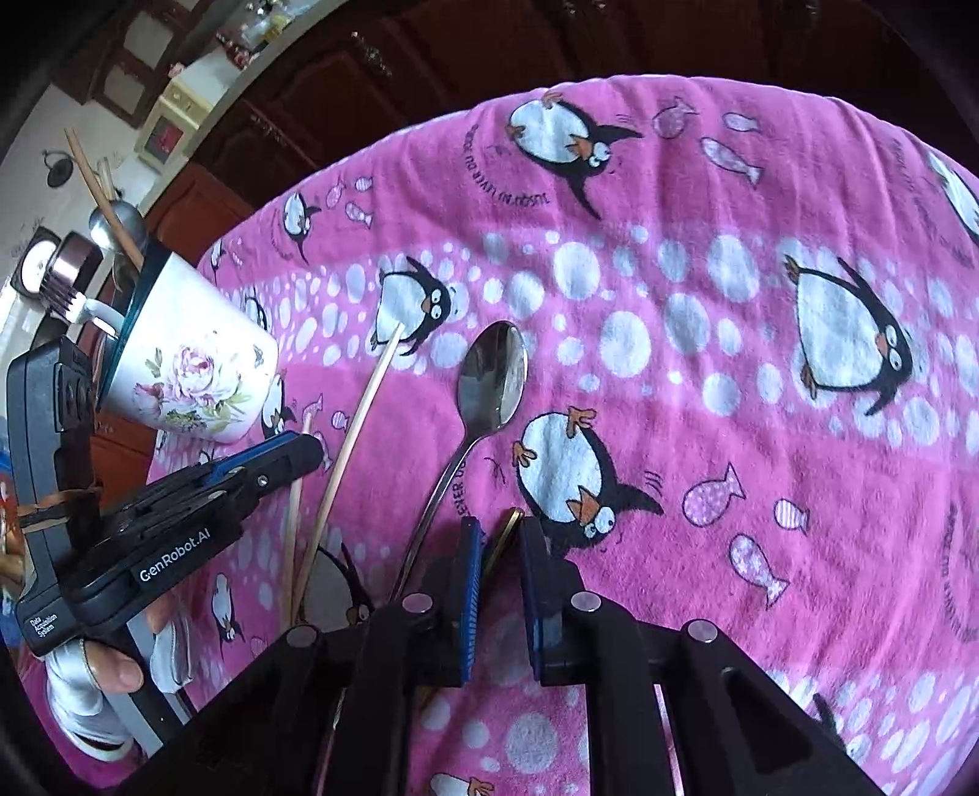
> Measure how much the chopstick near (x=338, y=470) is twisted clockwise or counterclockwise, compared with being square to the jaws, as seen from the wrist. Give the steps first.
Ends: upper (x=401, y=323); lower (x=291, y=621)
Axis, lower to upper (right, down, forward): (0.35, -0.91, 0.23)
Fingers: (0.01, -0.16, 0.99)
Result: Clockwise by 22°
